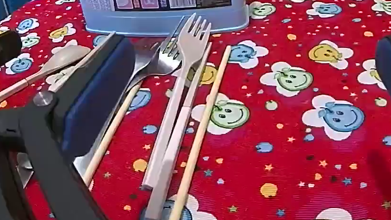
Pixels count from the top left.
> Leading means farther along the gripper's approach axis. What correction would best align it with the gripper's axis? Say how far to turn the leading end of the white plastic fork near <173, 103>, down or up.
turn it 6° down
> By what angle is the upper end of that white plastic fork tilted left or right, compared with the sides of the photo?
18° right
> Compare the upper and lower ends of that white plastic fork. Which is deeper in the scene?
the upper end
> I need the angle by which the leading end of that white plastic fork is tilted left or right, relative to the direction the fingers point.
2° right
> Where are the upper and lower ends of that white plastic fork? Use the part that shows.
<202, 16> and <147, 188>
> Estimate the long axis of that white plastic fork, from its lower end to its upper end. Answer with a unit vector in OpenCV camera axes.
x=0.20, y=-0.78, z=0.59
